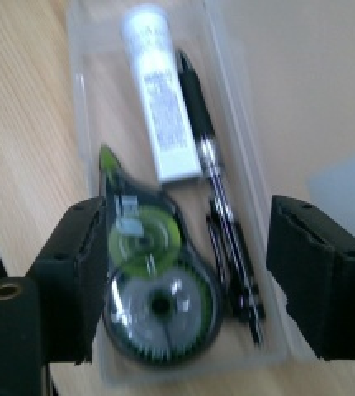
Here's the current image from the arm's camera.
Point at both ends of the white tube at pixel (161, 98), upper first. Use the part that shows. (139, 6) and (181, 180)
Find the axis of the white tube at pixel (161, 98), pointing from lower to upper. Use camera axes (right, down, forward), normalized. (-0.23, -0.96, 0.18)
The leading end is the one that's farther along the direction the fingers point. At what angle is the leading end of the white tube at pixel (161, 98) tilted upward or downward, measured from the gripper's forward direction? Up by 60 degrees
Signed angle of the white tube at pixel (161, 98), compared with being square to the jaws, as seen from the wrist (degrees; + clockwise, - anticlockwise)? -14
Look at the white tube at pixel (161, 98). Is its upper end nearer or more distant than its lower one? More distant
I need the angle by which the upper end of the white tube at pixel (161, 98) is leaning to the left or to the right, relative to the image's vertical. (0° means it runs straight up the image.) Left by 14 degrees
